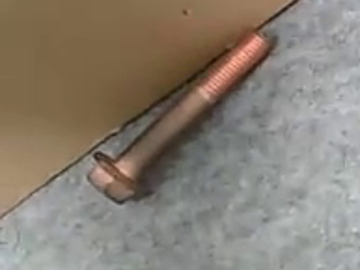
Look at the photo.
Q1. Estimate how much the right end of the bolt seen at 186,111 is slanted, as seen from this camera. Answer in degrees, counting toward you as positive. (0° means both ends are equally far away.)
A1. 2

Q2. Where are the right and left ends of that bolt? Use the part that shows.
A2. 265,34 and 103,193

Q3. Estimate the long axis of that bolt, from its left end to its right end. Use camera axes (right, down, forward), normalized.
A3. (0.67, -0.74, -0.06)

